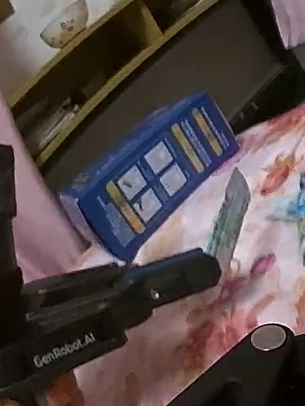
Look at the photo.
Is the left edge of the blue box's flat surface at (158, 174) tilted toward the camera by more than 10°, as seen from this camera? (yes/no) yes
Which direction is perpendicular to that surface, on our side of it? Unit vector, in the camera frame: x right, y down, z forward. x=0.34, y=0.04, z=-0.94
